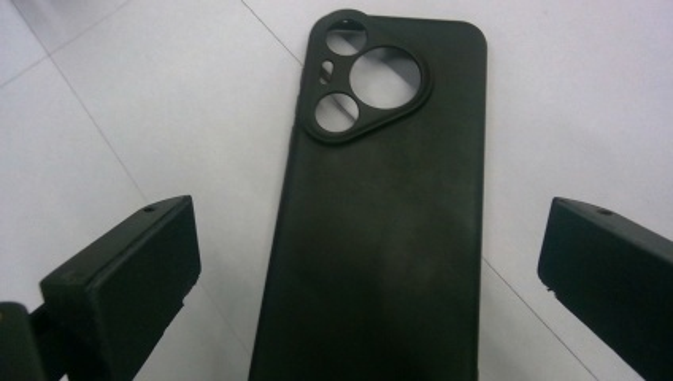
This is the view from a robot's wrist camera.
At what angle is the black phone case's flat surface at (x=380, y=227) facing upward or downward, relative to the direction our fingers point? up by 34°
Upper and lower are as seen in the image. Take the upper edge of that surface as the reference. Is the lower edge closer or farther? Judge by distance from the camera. closer
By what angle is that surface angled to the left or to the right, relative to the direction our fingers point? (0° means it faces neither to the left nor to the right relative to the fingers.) left by 5°
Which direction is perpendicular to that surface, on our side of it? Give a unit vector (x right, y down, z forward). x=-0.06, y=-0.27, z=-0.96
